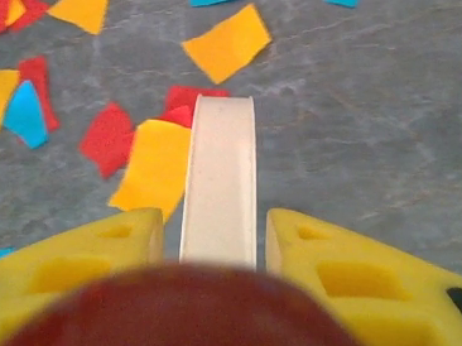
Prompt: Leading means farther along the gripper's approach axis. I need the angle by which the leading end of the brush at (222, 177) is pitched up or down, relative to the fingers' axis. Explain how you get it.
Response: Ends: upper (225, 96); lower (219, 265)
Axis, lower to upper (right, down, forward): (0.02, -0.93, 0.37)
Fingers: (-0.02, -0.65, 0.76)
Result: 28 deg up.

